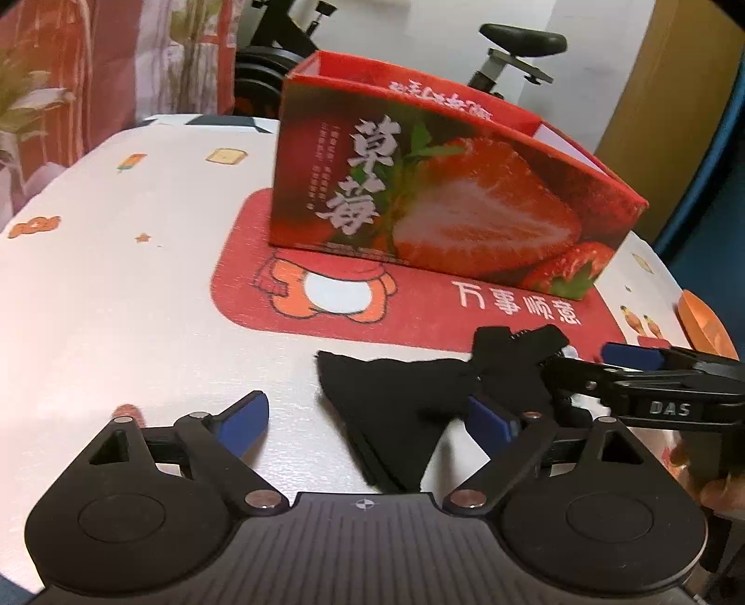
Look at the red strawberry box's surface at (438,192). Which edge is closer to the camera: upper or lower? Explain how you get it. Normal (right, down, forward): (0.05, 0.71, -0.70)
Result: Upper
